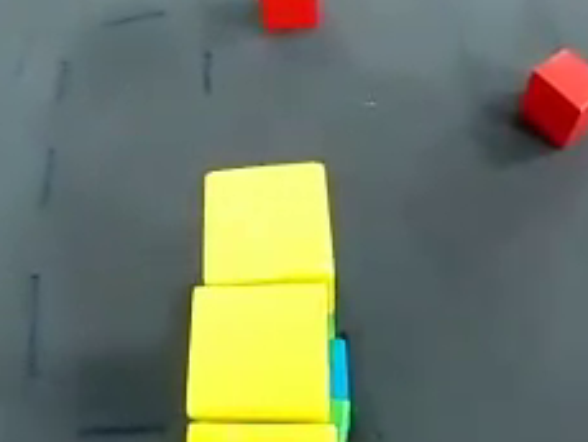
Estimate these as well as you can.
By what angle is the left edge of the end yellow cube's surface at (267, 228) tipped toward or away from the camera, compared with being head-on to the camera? away from the camera by 7°
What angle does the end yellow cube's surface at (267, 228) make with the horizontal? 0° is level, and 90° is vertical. 0°
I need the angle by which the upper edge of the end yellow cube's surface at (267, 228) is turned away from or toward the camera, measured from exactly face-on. away from the camera by 27°
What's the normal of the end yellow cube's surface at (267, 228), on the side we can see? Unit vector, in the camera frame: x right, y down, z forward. (-0.06, -0.47, -0.88)
